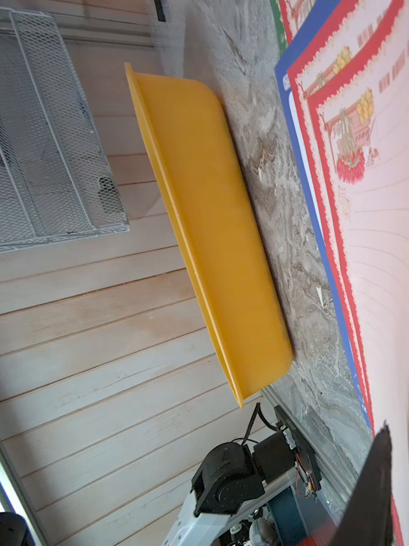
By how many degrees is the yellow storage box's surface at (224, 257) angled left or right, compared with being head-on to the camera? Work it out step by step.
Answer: Normal (right, down, forward): [0.31, -0.04, -0.95]
Result: right by 21 deg
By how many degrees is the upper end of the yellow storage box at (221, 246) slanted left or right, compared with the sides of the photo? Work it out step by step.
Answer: Ends: upper (165, 64); lower (267, 394)
Result: left by 17 deg
